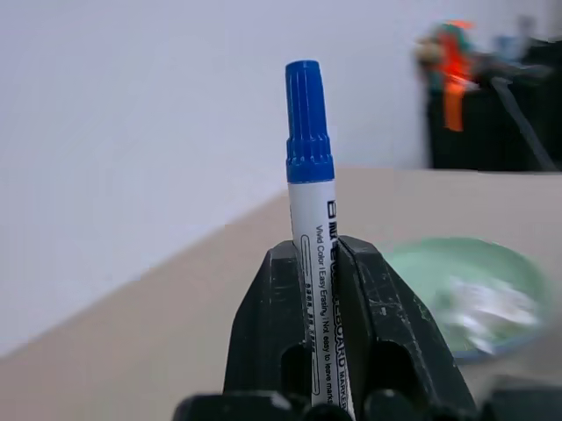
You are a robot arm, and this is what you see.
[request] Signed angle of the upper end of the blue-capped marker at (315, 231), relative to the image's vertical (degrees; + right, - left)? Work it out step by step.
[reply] Ends: upper (299, 61); lower (332, 413)
Result: -5
